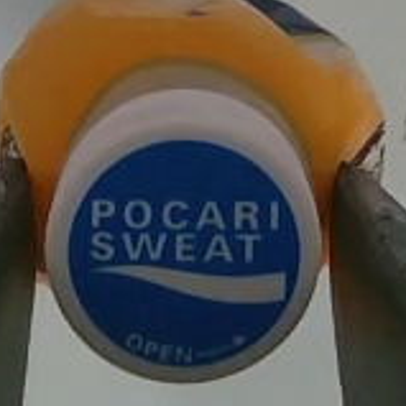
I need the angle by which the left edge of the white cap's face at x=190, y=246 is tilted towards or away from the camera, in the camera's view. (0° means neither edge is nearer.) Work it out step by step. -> Normal (right, down, forward): [0.01, 0.33, -0.94]
Result: 0°
